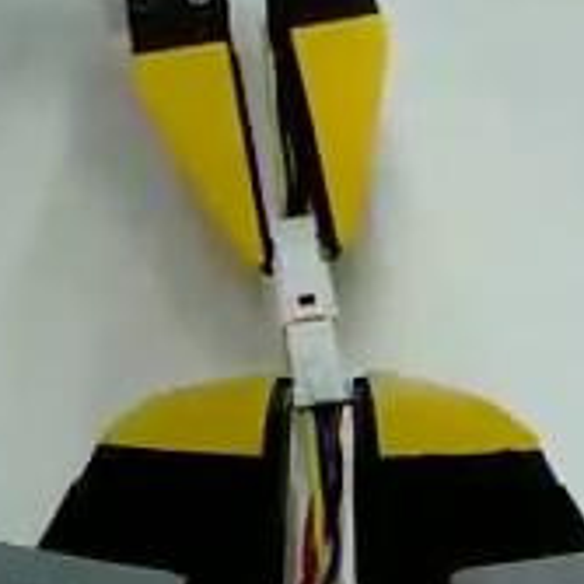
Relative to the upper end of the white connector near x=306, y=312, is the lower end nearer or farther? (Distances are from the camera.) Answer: nearer
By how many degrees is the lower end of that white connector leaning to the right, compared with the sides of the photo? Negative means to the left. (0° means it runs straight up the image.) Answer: 11
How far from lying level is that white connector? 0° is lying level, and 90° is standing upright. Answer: 10 degrees
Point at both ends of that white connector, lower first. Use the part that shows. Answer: x=324, y=405 and x=289, y=219
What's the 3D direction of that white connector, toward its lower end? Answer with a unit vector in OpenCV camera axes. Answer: x=0.14, y=0.83, z=-0.54
